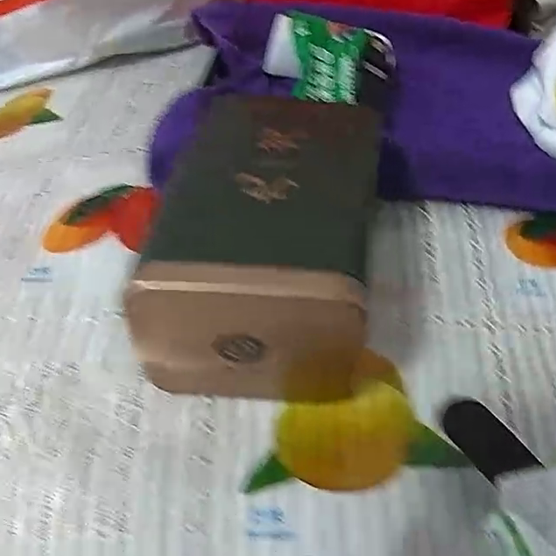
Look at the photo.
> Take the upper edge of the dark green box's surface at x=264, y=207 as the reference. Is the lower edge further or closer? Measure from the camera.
Closer.
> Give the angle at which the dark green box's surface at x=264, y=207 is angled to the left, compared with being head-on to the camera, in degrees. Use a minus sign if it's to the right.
1
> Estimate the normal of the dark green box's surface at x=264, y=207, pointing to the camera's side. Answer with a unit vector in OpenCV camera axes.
[-0.01, -0.67, -0.75]
